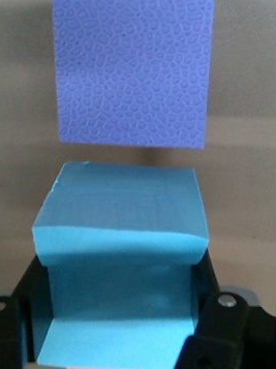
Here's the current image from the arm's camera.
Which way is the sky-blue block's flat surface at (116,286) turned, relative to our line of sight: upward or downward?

down

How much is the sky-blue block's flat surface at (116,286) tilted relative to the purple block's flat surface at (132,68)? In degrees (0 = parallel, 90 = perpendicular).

3°

